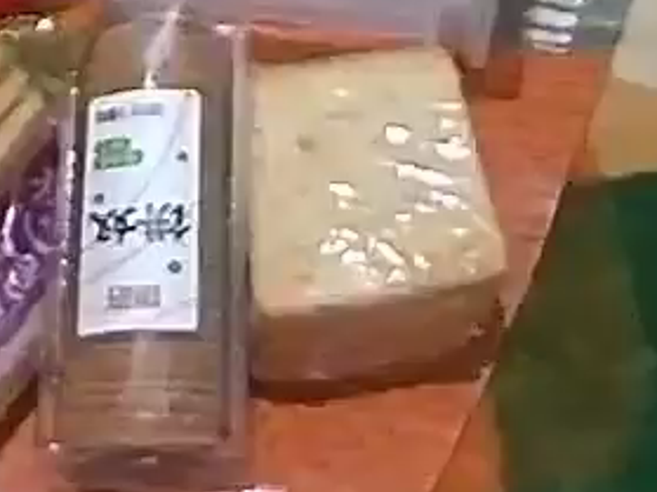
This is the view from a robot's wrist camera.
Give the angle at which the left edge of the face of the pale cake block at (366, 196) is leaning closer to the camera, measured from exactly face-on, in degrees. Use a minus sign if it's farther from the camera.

4

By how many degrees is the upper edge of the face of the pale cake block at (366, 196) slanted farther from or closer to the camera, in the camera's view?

Farther by 37°.

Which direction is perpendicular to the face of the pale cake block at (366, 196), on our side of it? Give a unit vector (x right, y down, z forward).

(0.04, -0.57, -0.82)

